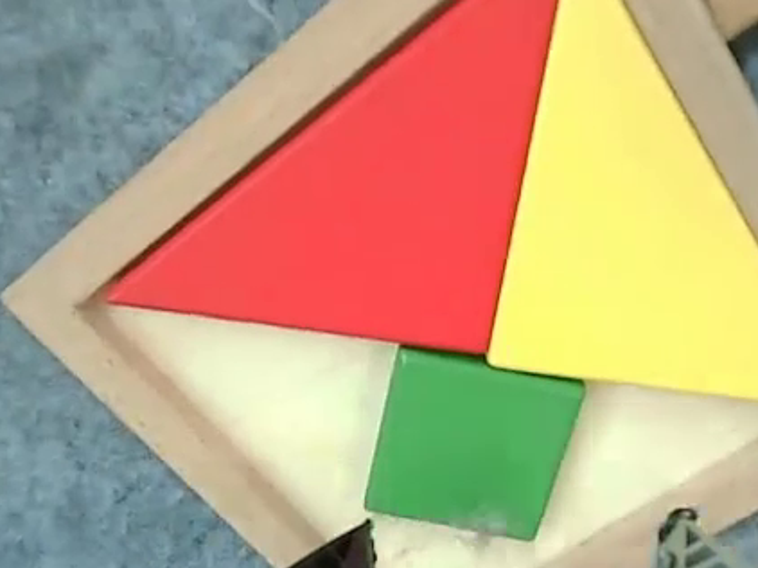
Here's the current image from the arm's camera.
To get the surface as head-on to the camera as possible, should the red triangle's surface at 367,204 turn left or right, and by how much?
Turn it right by 4°
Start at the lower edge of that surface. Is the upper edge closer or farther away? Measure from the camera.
Closer
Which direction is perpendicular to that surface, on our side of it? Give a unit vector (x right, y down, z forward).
(-0.06, 0.30, -0.95)
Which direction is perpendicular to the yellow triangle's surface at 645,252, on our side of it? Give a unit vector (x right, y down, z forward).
(-0.05, 0.29, -0.96)
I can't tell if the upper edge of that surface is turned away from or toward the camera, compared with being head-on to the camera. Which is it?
Toward the camera
